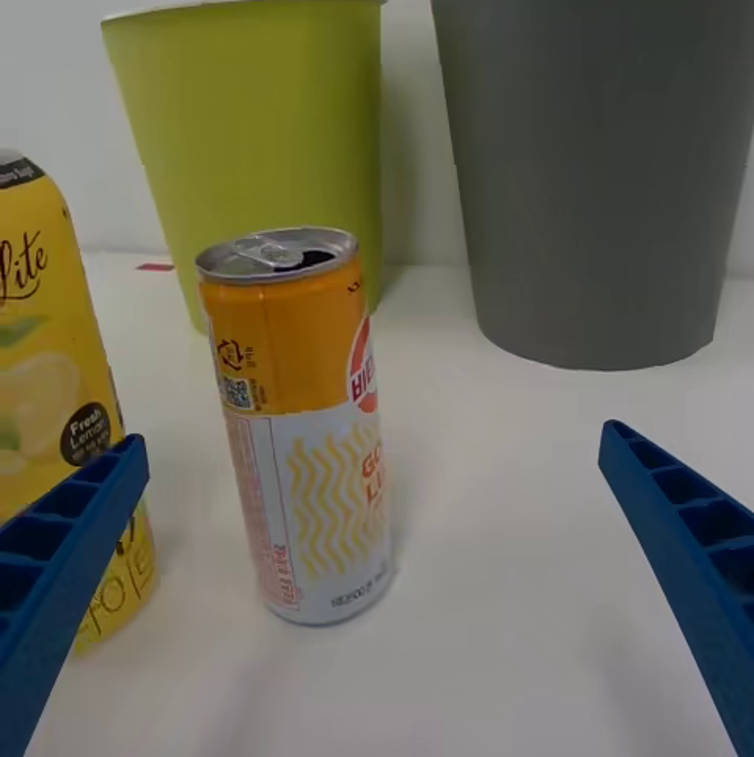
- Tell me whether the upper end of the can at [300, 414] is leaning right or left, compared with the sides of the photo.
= left
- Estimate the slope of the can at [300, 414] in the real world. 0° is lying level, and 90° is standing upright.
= 90 degrees
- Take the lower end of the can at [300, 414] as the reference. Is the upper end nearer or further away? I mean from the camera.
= nearer
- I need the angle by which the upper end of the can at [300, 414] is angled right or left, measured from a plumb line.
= 0 degrees
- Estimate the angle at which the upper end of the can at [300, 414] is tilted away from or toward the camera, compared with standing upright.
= 0 degrees
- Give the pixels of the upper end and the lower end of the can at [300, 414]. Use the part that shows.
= [273, 230] and [331, 622]
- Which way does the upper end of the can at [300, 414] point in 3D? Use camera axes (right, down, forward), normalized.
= (-0.08, -0.87, -0.49)
